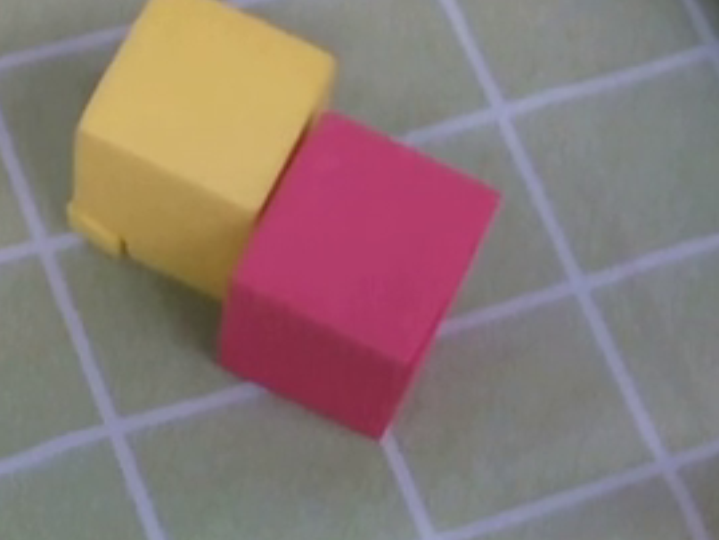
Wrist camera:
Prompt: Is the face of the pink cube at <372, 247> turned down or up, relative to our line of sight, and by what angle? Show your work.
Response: Normal (right, down, forward): [0.14, -0.45, -0.88]
Result: 28 degrees up.

